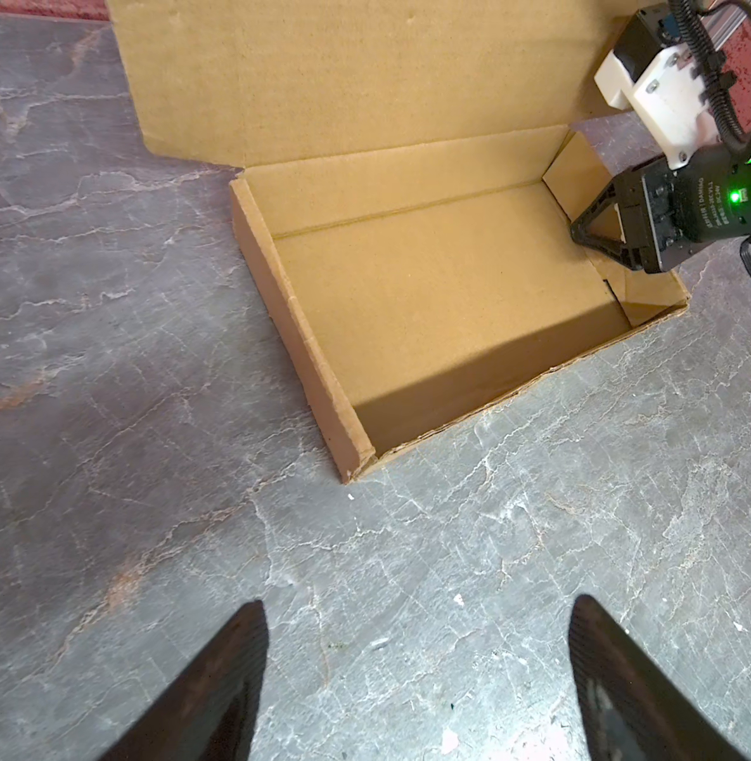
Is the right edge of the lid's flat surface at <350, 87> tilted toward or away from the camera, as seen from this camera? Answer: away
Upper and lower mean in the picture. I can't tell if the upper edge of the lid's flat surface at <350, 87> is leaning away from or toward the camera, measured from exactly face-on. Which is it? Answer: toward
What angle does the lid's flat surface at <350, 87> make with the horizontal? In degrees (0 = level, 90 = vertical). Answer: 88°
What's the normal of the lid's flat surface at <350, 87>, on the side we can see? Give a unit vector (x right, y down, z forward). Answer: (0.44, 0.85, -0.27)
